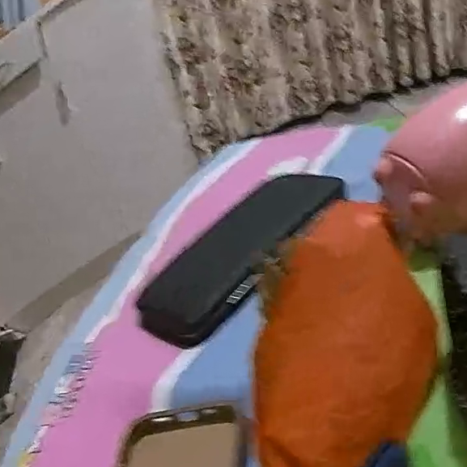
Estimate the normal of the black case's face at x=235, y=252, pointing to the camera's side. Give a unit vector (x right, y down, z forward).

(-0.36, -0.83, -0.43)

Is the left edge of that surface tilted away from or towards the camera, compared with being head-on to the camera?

Away from the camera.

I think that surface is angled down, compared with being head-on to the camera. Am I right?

No.

